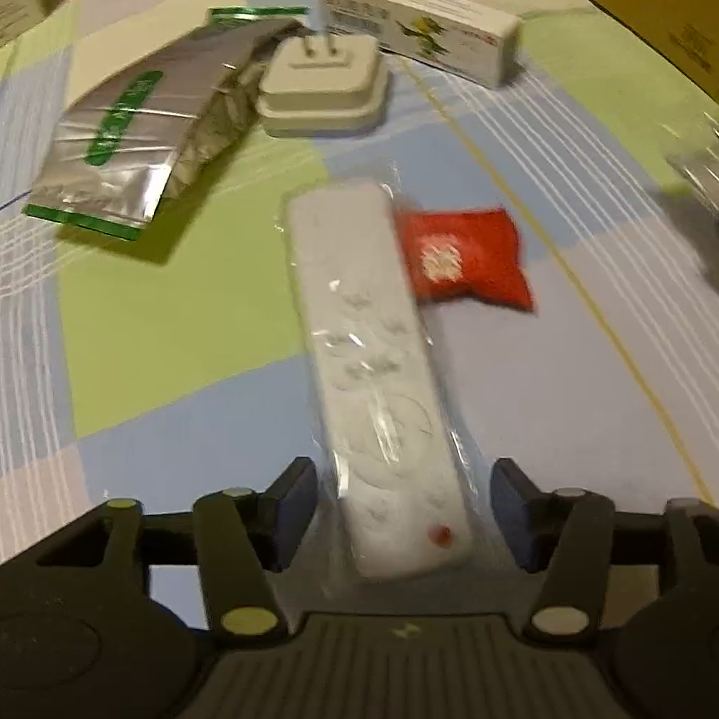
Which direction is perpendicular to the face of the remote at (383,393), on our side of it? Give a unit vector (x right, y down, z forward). x=-0.08, y=-0.36, z=-0.93
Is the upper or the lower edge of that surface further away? Upper.
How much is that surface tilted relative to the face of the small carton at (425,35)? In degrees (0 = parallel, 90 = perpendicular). 90 degrees.
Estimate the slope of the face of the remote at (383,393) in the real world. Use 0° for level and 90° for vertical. 2 degrees.
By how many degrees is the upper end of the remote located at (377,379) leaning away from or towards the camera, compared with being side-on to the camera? Away by 23 degrees.
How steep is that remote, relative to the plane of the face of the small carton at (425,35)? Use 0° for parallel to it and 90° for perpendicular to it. 44 degrees.
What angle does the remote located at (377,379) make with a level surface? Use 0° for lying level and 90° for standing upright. 1 degree.
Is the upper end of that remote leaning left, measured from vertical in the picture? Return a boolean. True
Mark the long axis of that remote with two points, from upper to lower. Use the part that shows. (334,184) and (423,573)
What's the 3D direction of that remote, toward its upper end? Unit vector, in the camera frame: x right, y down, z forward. x=-0.20, y=-0.90, z=0.38
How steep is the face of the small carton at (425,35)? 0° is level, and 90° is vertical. 90 degrees.
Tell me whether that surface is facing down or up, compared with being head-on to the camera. Down.
